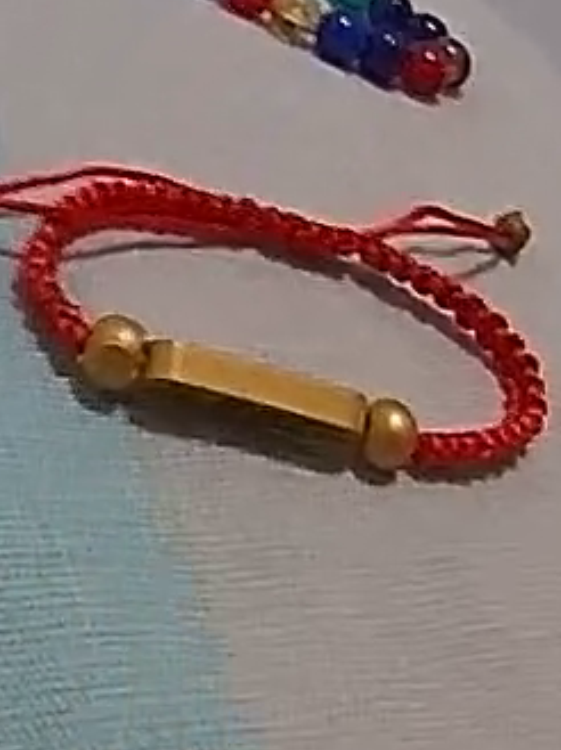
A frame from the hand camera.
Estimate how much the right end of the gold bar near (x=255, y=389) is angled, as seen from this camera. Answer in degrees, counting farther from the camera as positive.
22

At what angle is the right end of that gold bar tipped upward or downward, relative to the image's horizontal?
downward by 17°

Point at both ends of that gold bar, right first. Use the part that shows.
(x=367, y=424) and (x=142, y=355)

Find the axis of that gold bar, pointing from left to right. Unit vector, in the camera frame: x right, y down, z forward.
(0.89, 0.25, 0.39)

